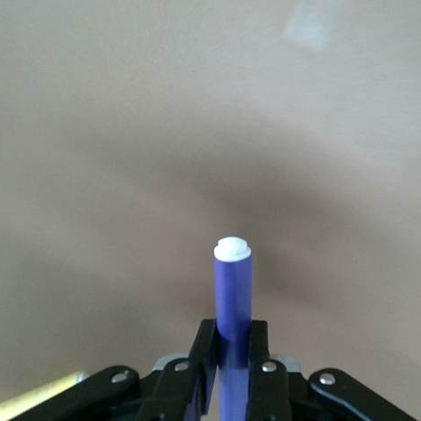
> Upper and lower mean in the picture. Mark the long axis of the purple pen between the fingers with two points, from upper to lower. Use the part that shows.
column 232, row 237 and column 234, row 420
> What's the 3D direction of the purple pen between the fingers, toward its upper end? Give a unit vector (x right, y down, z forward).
[-0.02, -0.98, -0.22]
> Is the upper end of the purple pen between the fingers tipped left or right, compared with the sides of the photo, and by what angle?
Left by 1°
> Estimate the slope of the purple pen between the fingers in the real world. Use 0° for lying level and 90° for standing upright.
2°
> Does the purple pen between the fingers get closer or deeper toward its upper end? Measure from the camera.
Closer
